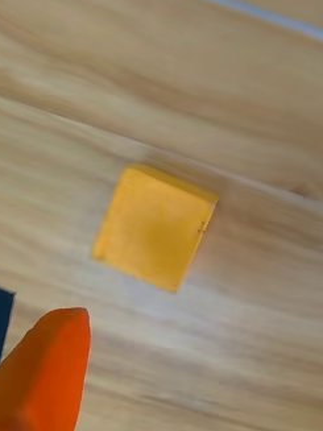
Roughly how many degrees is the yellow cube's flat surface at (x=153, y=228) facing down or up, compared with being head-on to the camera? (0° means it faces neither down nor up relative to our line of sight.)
down by 8°
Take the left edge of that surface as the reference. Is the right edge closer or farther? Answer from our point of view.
closer
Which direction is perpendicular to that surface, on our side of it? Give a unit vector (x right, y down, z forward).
x=-0.14, y=0.12, z=-0.98
